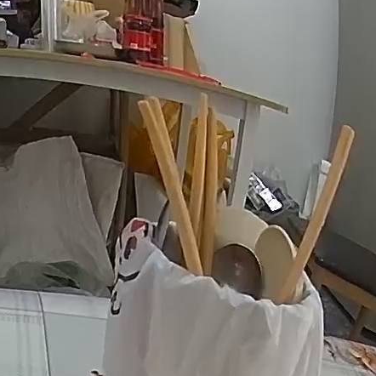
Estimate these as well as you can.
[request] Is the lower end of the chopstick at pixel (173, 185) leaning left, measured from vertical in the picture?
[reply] Nope.
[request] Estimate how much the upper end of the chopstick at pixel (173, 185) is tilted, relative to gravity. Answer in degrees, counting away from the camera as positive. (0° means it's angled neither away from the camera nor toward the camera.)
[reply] -11
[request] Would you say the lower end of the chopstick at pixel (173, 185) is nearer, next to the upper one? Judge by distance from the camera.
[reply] Nope.
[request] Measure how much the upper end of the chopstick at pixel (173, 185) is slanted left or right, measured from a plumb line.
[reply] 23 deg left.
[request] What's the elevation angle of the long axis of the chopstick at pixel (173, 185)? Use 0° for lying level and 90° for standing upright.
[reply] 65 deg.
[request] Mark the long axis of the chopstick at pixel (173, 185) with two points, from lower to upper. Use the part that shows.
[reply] (195, 275) and (145, 98)
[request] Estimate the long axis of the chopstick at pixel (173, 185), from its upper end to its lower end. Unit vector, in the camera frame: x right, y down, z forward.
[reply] (0.19, 0.91, 0.35)
